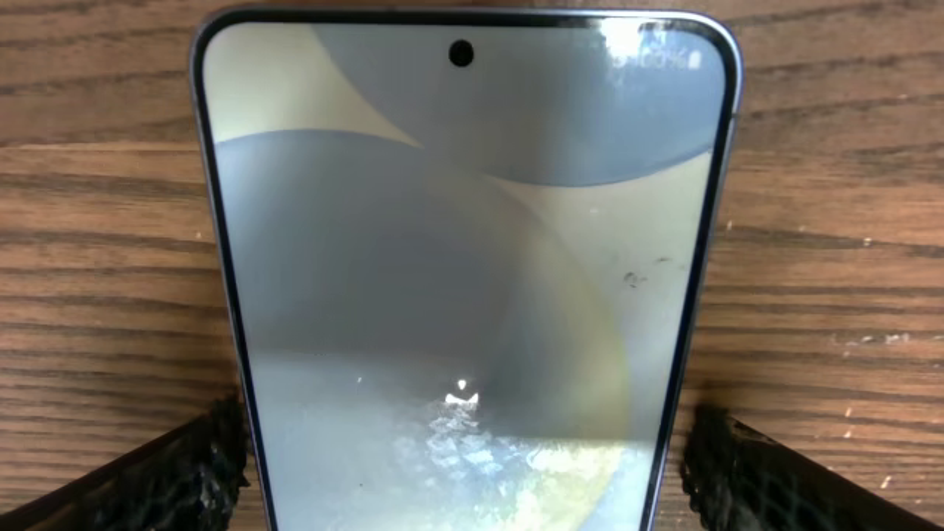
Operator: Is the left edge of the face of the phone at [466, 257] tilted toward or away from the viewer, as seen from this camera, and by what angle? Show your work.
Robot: Normal (right, down, forward): x=-0.03, y=0.34, z=-0.94
Result: 2° away
